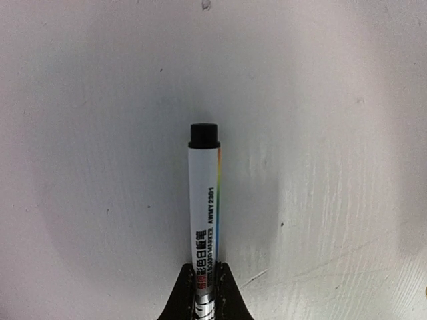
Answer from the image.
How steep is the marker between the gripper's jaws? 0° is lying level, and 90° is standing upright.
1 degree.
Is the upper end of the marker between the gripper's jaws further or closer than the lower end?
Closer.
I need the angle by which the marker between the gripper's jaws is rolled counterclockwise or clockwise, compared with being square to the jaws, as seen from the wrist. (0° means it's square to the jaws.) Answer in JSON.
{"direction": "none", "degrees": 0}
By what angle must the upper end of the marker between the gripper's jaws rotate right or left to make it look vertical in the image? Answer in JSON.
{"turn": "right", "degrees": 1}
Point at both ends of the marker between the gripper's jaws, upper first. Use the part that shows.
(x=203, y=123) and (x=205, y=319)
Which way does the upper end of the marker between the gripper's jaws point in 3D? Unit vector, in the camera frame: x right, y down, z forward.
x=0.00, y=-0.98, z=-0.22
